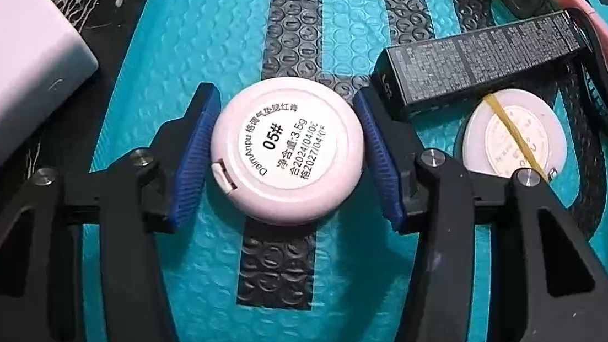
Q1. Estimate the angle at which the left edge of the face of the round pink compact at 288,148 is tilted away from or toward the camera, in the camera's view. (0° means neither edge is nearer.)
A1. 3 degrees toward

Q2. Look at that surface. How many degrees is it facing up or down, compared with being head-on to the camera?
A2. 14 degrees up

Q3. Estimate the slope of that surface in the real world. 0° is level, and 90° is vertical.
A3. 2 degrees

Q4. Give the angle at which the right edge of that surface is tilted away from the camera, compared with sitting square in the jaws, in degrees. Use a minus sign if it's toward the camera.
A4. 1

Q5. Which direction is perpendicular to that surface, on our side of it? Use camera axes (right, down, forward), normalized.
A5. x=0.10, y=-0.18, z=-0.98

